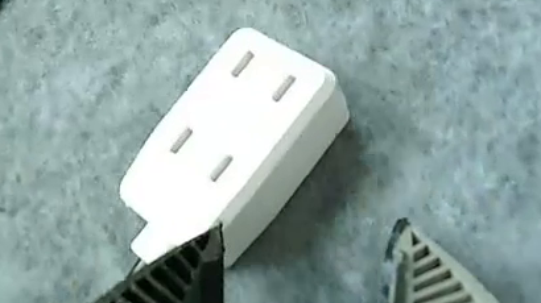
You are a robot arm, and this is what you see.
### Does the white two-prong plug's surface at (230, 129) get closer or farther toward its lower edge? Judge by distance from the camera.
closer

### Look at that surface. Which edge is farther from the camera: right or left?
left

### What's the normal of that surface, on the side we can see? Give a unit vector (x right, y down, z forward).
x=-0.30, y=-0.38, z=-0.88

